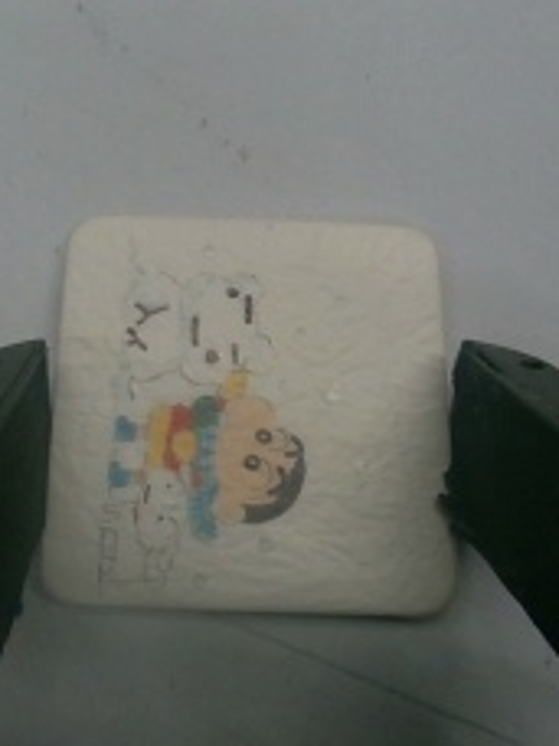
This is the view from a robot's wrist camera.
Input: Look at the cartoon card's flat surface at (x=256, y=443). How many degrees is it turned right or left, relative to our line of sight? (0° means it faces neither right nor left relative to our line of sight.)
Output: 8° right
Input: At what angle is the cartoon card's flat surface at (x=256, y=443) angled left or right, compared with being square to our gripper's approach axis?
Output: 2° right
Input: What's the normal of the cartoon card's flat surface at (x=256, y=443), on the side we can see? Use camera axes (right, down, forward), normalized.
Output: (0.17, -0.18, -0.97)
